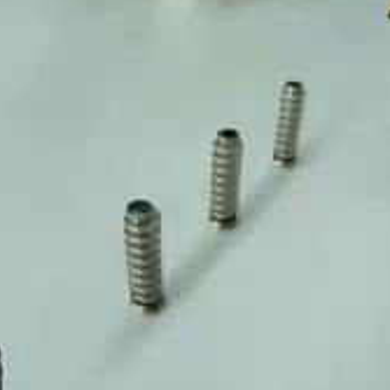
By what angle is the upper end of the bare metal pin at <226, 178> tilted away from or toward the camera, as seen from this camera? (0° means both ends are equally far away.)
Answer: Toward the camera by 38 degrees.
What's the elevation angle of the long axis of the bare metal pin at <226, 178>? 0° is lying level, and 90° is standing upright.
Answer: 88 degrees.
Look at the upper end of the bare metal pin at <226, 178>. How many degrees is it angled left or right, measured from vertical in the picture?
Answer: Right by 3 degrees.
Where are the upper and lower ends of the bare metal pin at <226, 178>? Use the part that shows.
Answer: <229, 129> and <223, 227>
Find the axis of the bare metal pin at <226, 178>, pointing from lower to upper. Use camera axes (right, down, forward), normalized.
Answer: (0.01, -0.77, -0.64)
